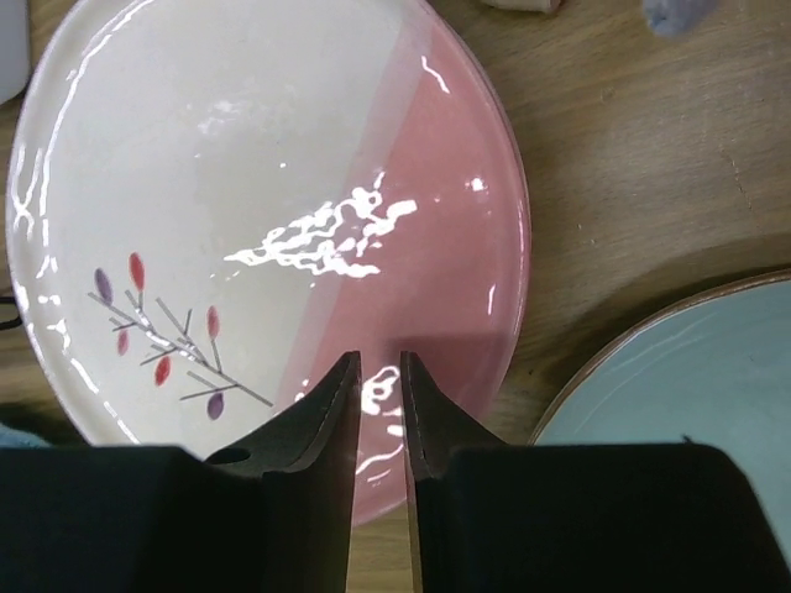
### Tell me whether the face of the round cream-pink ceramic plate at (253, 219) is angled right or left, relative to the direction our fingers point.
Left.

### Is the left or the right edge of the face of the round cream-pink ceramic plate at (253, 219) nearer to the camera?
Right.

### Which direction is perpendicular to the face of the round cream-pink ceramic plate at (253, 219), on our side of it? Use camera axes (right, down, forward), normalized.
(-0.27, 0.16, -0.95)

